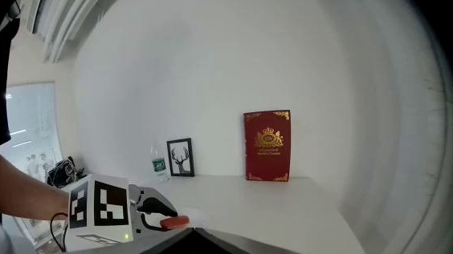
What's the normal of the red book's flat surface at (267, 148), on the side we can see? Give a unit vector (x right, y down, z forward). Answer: [-0.25, -0.02, -0.97]
